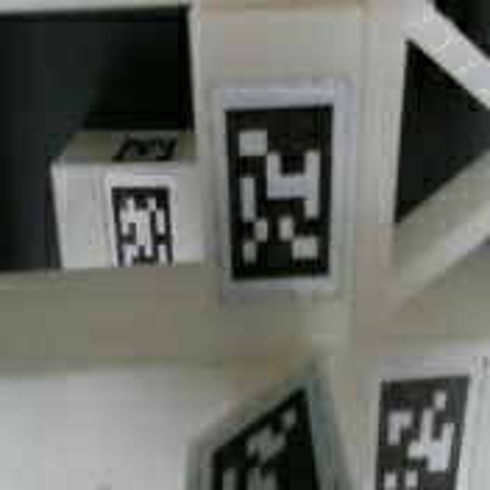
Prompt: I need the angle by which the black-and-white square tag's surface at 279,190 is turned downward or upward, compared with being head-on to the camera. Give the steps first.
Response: Normal (right, down, forward): (-0.01, 0.39, -0.92)
Result: down by 19 degrees

